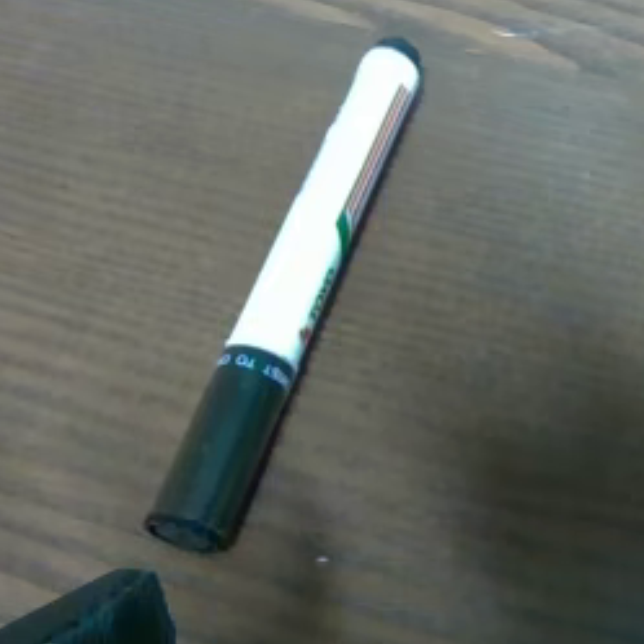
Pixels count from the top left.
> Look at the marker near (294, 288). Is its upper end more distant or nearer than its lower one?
more distant
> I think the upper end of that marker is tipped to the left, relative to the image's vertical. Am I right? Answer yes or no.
no
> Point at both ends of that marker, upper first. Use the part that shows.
(406, 42) and (177, 546)
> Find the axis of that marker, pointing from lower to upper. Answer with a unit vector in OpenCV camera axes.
[0.33, -0.82, 0.47]
